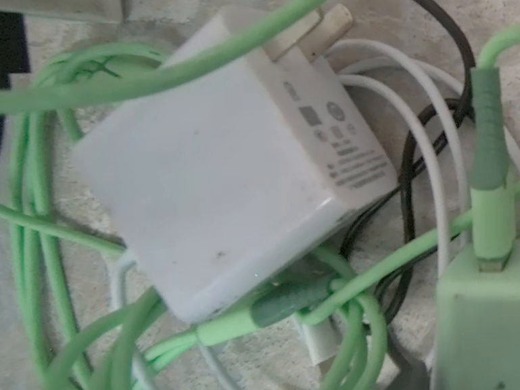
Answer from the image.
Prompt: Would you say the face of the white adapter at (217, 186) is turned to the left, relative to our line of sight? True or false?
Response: True

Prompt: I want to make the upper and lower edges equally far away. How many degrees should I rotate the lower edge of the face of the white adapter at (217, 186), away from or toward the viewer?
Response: Turn it toward the viewer by 11°

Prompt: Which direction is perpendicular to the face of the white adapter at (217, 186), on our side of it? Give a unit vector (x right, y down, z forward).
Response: [-0.63, 0.15, -0.77]

